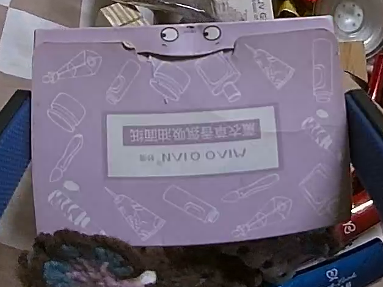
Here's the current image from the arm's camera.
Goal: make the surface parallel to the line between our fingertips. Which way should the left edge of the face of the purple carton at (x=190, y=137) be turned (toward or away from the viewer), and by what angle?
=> turn it 1° toward the viewer
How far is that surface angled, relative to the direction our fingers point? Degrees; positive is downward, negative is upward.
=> -38
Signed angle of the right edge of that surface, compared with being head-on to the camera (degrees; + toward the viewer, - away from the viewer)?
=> -1
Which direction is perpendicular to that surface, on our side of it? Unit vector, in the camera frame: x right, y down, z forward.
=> (0.02, 0.01, -1.00)
